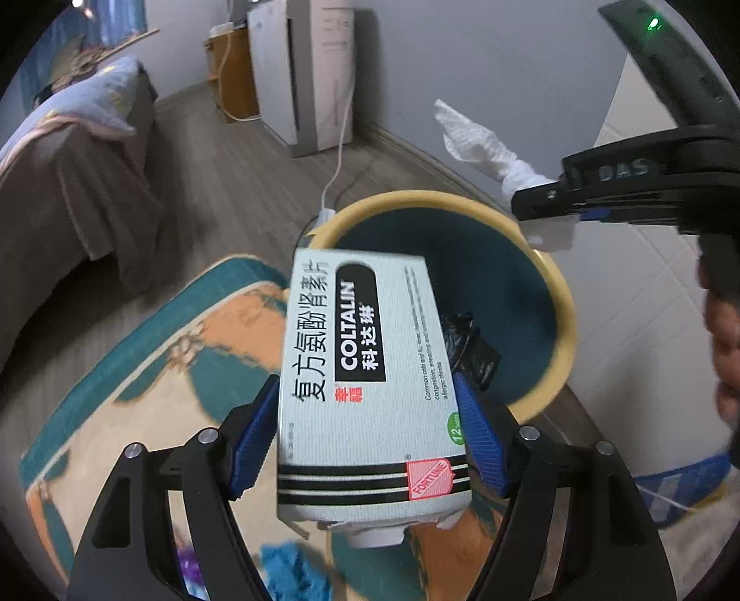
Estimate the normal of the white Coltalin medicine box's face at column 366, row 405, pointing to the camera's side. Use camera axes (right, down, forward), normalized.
(0.15, -0.57, -0.81)
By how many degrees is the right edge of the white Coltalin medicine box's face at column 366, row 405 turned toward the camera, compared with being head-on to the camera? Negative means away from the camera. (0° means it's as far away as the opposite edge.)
-8
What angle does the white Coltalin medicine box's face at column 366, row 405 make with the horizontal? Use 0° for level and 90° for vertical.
7°.
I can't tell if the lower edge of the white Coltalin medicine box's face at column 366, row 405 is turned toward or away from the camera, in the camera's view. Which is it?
Toward.
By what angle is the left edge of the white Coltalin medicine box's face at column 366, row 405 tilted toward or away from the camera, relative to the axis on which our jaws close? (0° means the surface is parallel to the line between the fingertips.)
8° toward.
